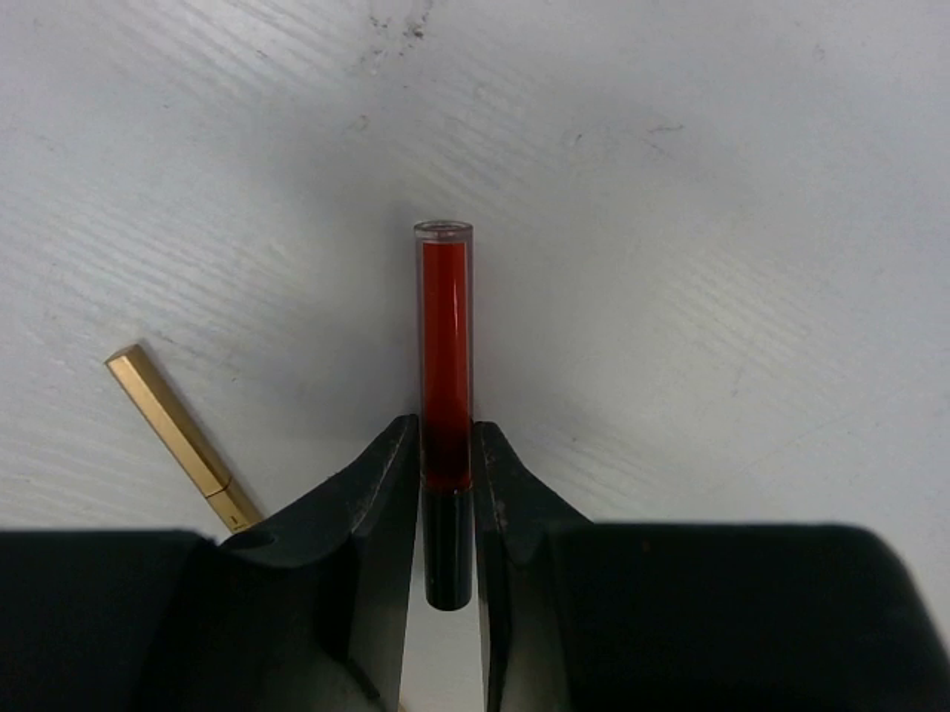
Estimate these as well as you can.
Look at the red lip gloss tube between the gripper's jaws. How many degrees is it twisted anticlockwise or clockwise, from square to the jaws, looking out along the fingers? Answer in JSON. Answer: {"direction": "clockwise", "degrees": 1}
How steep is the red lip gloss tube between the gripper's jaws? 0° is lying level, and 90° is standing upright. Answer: 1 degree
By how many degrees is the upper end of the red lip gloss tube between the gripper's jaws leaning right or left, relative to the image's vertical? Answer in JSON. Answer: {"direction": "none", "degrees": 0}
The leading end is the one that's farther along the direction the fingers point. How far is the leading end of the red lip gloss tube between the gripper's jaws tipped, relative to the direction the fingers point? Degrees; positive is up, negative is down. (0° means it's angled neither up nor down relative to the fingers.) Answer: 60
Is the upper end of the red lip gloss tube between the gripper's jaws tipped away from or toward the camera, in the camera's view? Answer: toward
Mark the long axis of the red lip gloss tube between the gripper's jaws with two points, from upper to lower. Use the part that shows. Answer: (x=445, y=221) and (x=447, y=610)
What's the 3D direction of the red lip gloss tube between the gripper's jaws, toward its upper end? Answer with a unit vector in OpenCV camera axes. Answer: (0.01, -0.94, -0.34)
